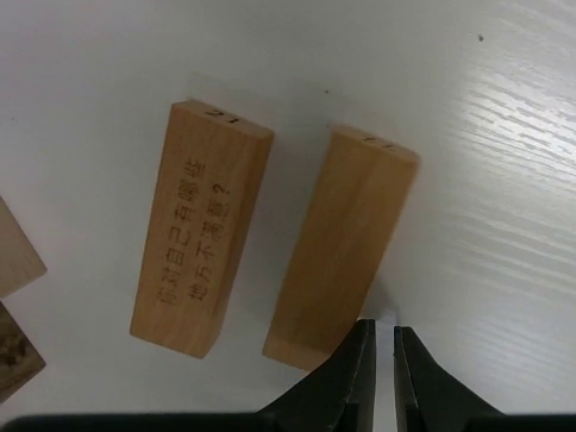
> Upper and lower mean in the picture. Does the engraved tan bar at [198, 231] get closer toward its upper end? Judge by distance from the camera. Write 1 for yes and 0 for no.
1
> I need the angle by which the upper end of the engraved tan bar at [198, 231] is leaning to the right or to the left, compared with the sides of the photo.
right by 11 degrees
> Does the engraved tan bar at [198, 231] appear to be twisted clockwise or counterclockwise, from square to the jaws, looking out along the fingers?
CW
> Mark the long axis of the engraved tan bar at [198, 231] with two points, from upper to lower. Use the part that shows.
[223, 108] and [174, 355]
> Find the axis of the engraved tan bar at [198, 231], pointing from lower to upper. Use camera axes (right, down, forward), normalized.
(0.25, -0.90, -0.35)
